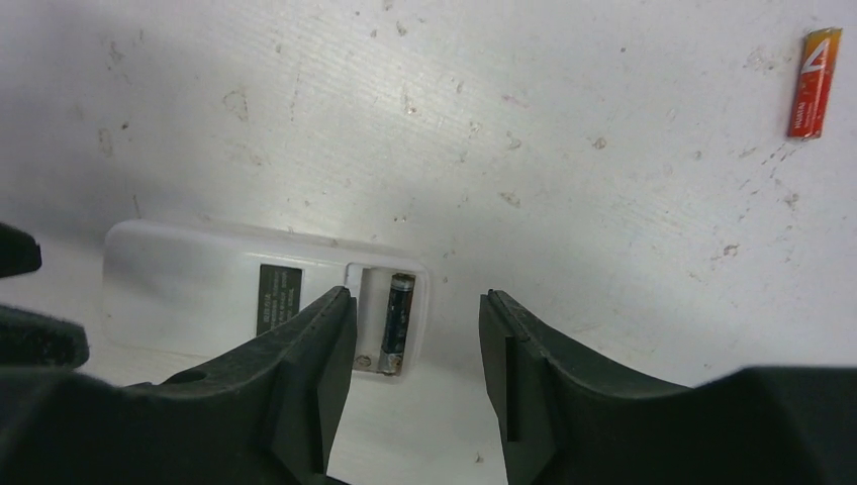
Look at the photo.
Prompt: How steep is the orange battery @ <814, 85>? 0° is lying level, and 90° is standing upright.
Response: 0 degrees

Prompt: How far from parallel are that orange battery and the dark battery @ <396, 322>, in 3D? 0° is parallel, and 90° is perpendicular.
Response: 3 degrees

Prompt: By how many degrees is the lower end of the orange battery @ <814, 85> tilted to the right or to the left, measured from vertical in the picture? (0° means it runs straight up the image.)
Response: Left by 13 degrees

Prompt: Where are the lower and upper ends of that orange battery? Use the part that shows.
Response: <802, 137> and <827, 28>

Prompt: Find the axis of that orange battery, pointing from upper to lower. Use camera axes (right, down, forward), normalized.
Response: [-0.09, 0.98, 0.16]

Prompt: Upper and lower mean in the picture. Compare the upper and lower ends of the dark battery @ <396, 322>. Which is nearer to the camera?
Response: Upper

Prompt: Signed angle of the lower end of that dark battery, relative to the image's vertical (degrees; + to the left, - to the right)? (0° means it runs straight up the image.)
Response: 8

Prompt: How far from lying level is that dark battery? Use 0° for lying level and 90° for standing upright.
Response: 1 degree

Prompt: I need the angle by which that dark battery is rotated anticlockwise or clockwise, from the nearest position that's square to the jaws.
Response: Clockwise by 10 degrees

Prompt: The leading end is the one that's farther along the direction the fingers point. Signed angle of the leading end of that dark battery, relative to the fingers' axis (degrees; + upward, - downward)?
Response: 51

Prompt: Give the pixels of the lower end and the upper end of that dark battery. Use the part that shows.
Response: <389, 373> and <403, 273>

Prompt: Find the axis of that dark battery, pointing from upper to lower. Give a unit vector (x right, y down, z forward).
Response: [-0.14, 0.97, 0.18]

